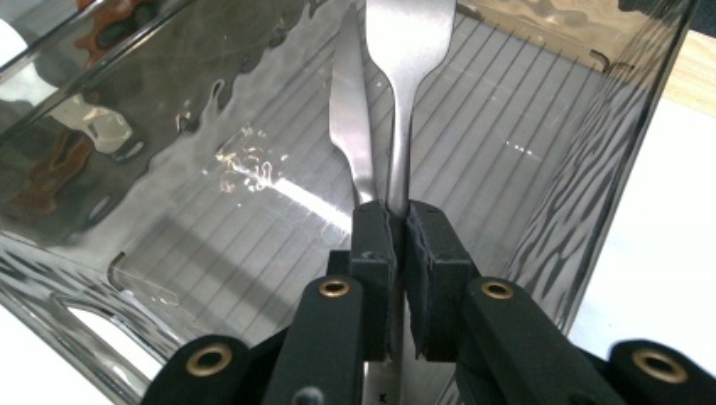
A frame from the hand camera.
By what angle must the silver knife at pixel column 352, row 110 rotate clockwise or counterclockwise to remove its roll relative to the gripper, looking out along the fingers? turn it clockwise by 6 degrees
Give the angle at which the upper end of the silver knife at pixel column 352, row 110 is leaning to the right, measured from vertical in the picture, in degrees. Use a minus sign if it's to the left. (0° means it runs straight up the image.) -5
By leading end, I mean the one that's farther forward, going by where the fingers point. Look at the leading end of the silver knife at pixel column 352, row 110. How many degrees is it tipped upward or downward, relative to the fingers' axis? upward by 47 degrees
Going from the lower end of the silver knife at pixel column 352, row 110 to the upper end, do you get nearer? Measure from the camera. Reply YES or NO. NO
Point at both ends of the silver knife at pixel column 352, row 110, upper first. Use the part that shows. column 343, row 5 and column 360, row 203
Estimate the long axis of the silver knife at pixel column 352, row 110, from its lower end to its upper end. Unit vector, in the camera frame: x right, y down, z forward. x=-0.07, y=-0.90, z=0.43
